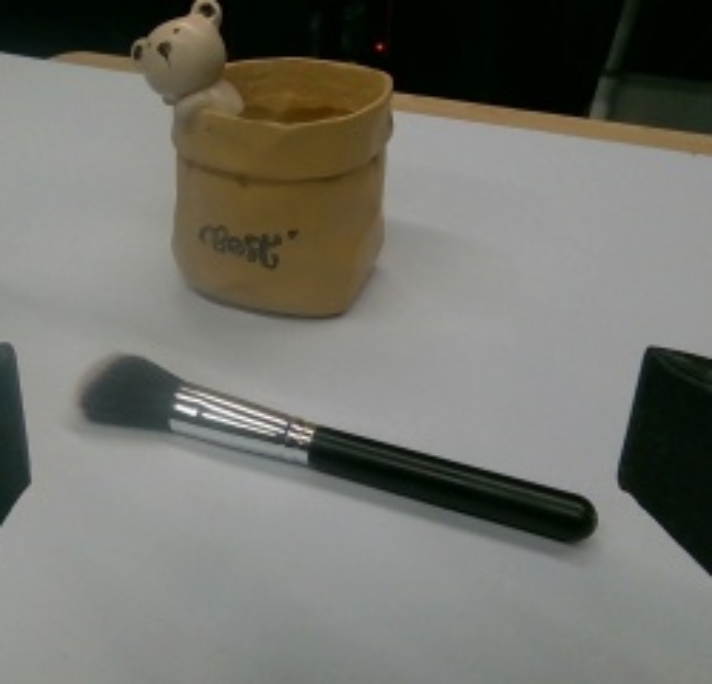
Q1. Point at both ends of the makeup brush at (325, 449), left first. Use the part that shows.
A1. (83, 379) and (595, 526)

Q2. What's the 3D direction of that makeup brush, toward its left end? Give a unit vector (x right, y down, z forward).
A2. x=-0.95, y=-0.21, z=0.21

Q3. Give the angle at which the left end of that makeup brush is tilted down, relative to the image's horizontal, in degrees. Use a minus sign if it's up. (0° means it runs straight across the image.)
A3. -16

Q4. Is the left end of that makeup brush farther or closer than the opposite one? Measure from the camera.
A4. farther

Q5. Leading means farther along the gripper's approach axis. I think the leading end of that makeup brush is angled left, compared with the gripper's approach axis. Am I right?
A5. yes

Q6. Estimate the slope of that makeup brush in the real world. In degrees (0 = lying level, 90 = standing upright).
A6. 0 deg

